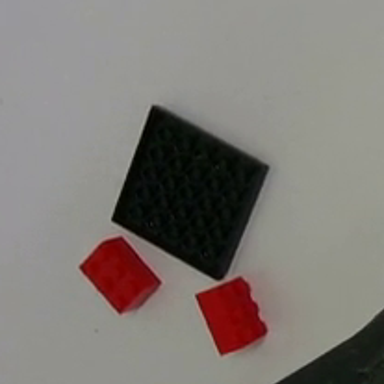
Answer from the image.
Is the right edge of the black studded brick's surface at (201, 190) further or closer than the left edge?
Closer.
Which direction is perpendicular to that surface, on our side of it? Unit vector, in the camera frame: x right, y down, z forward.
(-0.59, 0.11, -0.80)
